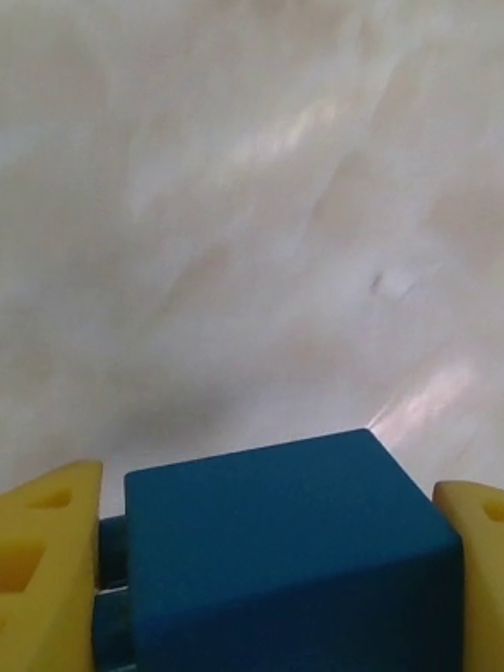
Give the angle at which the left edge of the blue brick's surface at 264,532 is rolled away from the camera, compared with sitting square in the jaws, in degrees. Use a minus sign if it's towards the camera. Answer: 3
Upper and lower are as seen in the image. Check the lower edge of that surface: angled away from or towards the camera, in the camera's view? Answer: Towards the camera
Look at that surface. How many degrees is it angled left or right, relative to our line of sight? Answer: 5 degrees left
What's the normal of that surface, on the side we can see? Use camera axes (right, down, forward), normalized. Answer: x=-0.06, y=-0.92, z=-0.39
